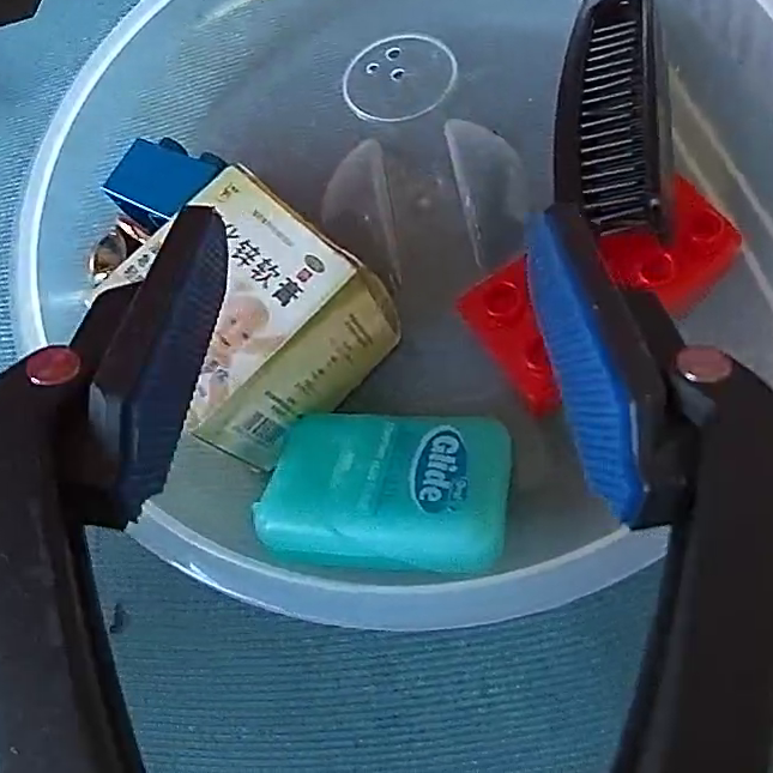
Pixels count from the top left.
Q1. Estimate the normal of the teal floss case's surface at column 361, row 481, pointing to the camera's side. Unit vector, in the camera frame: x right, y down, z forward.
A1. [-0.16, -0.64, -0.75]

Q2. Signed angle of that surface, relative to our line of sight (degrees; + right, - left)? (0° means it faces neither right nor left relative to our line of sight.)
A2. -12

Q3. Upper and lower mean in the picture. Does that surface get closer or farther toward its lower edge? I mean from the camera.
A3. closer

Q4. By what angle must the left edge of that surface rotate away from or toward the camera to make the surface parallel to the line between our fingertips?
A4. turn it toward the camera by 10 degrees

